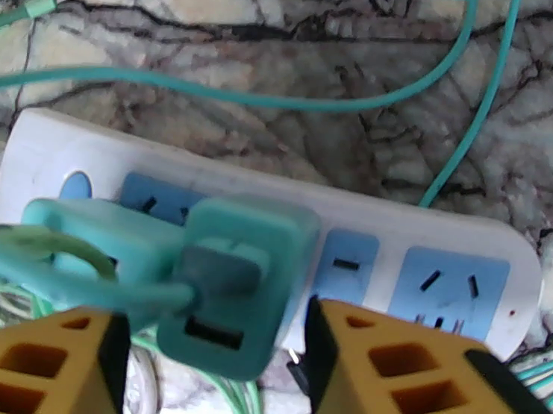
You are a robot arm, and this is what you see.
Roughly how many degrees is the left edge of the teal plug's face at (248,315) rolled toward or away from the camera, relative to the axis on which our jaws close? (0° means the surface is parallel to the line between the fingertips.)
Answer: away by 12 deg
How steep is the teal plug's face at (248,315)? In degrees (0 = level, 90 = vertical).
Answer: 3 deg
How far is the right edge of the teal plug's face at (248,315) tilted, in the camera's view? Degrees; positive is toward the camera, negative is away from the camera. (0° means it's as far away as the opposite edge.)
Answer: 9
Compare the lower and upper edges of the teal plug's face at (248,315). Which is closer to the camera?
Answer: upper
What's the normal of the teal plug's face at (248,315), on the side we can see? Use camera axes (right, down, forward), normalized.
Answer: [-0.10, 0.08, -0.99]
